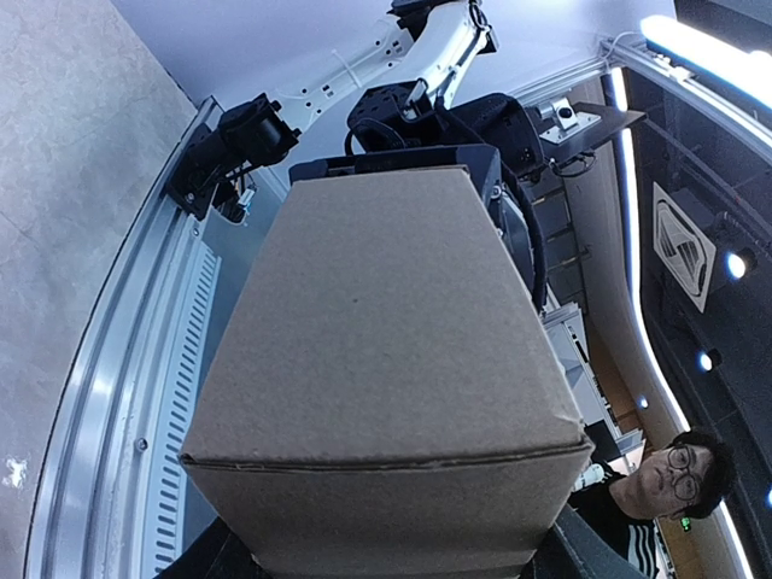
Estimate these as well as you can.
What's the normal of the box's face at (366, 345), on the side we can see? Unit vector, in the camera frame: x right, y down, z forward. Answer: [-0.06, -0.80, -0.60]
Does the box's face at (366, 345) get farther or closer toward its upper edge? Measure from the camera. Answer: farther
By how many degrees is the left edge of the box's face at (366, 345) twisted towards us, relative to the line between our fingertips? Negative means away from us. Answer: -2
